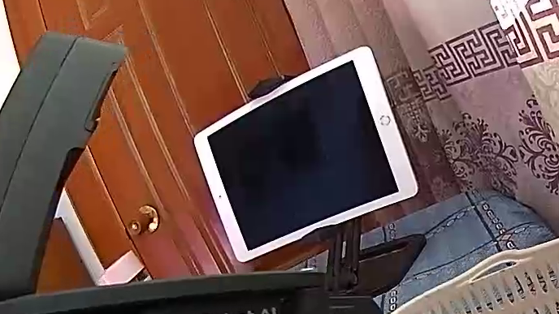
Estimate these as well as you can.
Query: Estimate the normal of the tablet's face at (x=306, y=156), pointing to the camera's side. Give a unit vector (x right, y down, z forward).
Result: x=-0.48, y=0.07, z=-0.87
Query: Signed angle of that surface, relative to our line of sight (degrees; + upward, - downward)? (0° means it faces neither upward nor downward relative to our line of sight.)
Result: -4
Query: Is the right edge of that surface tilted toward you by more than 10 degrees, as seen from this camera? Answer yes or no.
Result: yes
